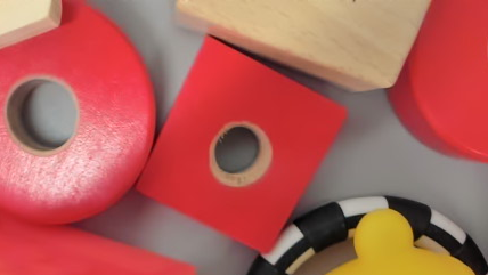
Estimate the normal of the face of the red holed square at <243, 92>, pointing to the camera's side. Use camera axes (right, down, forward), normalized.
(0.15, 0.06, -0.99)

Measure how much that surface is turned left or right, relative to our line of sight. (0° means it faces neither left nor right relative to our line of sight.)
9° right.

